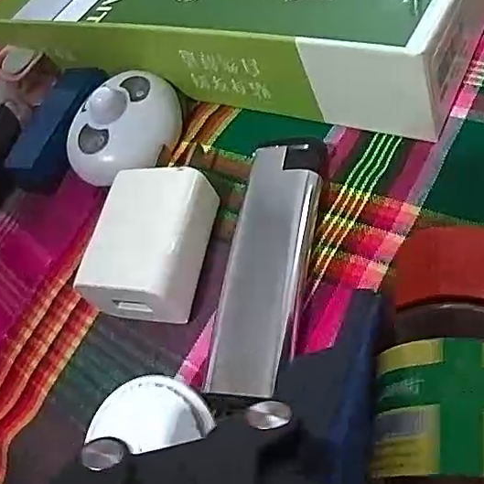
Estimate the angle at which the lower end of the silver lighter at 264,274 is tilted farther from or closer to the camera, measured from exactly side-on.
25° closer to the camera

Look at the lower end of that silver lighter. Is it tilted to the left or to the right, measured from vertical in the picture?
to the left

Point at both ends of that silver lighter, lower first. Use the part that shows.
238,415 and 297,134

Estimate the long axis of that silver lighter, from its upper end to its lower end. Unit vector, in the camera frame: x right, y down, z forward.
x=-0.23, y=0.87, z=-0.44

